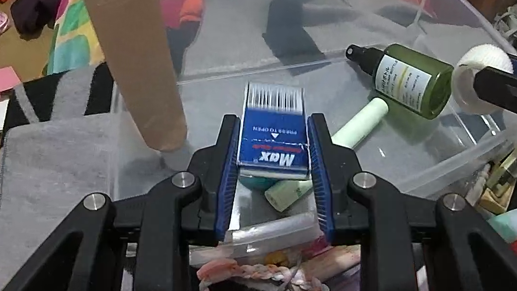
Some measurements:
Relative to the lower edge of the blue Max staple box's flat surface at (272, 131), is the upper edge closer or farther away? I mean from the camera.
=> farther away
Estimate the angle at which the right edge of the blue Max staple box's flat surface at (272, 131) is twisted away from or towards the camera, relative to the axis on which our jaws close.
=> 9 degrees away from the camera
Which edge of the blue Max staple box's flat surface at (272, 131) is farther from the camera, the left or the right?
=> the right edge
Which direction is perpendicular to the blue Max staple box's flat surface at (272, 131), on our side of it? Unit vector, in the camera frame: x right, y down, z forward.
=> [0.13, -0.58, -0.80]
